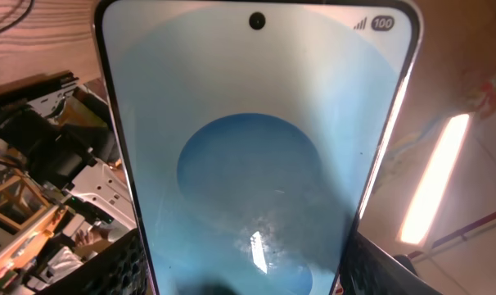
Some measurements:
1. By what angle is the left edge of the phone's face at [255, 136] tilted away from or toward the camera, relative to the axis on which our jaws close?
away from the camera by 1 deg
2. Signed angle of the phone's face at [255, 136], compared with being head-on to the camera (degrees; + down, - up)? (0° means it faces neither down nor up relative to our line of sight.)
22
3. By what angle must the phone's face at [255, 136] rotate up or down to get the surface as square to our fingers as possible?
turn it down by 2 deg
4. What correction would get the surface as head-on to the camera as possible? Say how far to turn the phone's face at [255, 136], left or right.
turn it left by 1 deg
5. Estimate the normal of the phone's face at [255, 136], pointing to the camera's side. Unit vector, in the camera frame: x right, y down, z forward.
x=0.00, y=0.41, z=-0.91
